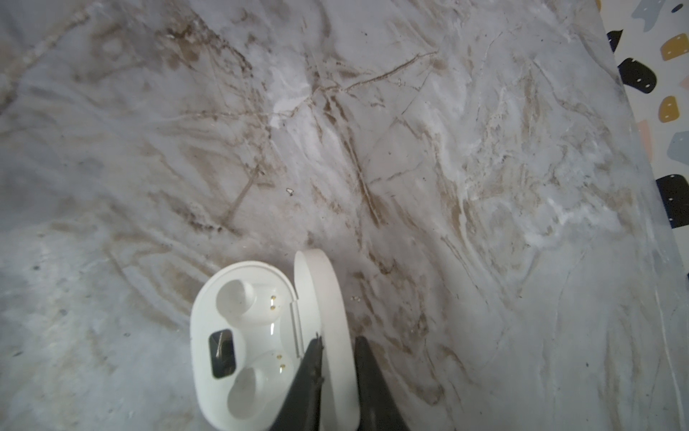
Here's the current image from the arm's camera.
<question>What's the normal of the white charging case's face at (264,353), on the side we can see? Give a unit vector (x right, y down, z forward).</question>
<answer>[0.32, -0.28, -0.91]</answer>
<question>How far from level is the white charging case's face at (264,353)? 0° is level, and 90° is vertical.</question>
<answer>7 degrees</answer>
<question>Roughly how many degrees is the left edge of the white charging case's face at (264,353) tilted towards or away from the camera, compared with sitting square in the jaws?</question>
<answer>17 degrees towards the camera</answer>
